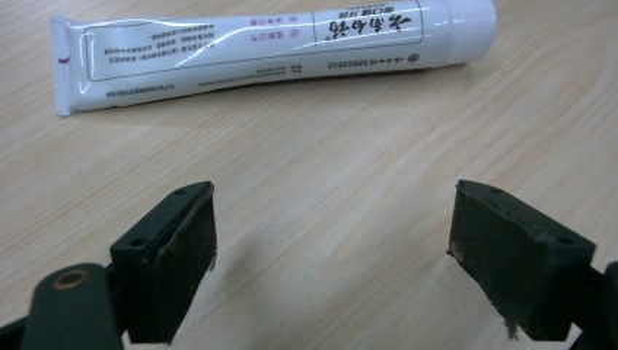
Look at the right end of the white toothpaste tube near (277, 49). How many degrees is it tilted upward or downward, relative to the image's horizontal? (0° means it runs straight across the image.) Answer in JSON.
{"direction": "up", "degrees": 5}
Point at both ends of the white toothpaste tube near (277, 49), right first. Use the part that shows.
(494, 32) and (40, 69)
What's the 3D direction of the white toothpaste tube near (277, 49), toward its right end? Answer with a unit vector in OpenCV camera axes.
x=1.00, y=-0.06, z=-0.06
